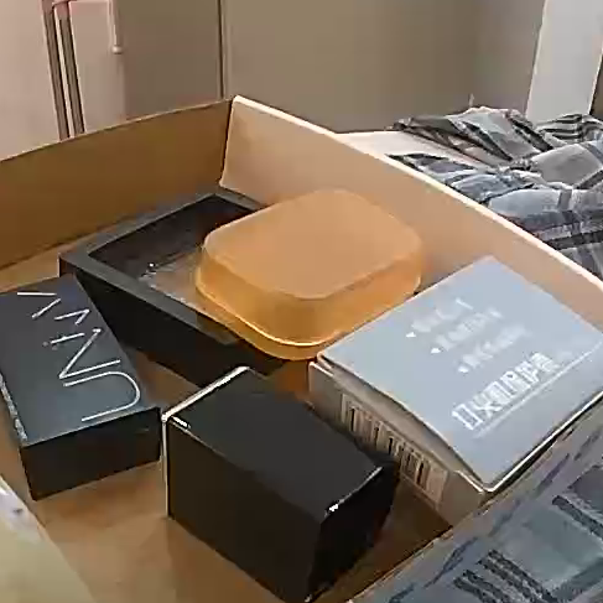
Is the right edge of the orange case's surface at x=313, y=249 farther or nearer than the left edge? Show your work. Normal (right, down, forward): x=0.21, y=-0.75, z=-0.63
Result: farther
